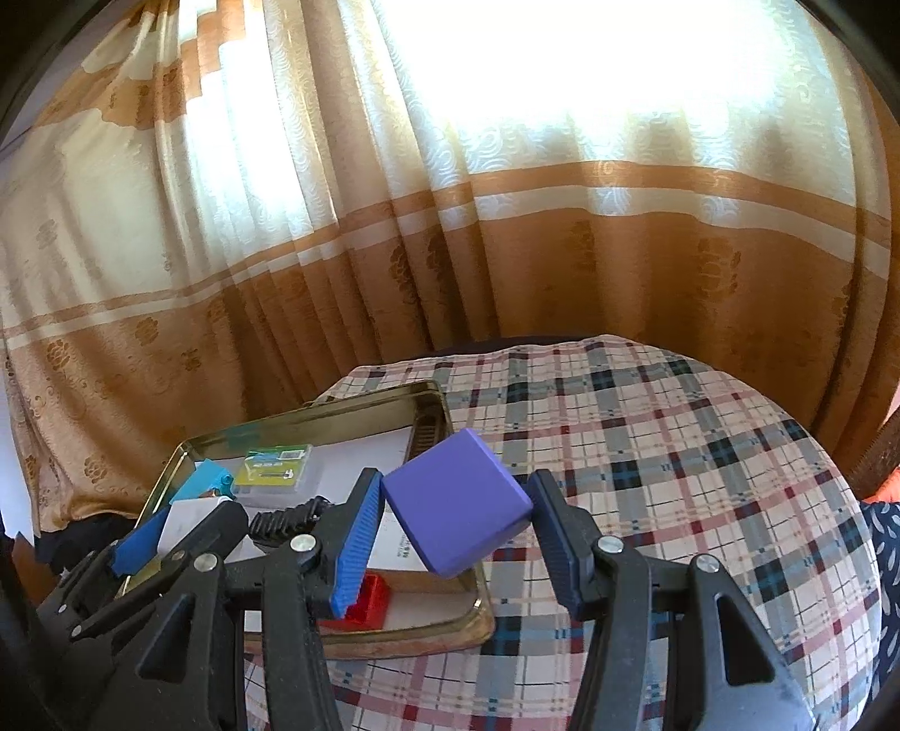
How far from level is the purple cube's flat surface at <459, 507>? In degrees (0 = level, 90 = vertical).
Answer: 11°.
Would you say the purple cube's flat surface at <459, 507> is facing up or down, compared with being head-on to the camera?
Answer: Up.
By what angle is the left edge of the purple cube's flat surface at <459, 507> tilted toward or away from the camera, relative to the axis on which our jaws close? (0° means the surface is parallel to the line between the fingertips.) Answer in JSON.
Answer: {"direction": "away", "degrees": 15}
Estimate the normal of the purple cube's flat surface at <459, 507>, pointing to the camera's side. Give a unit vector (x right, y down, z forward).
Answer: [-0.27, -0.70, -0.66]
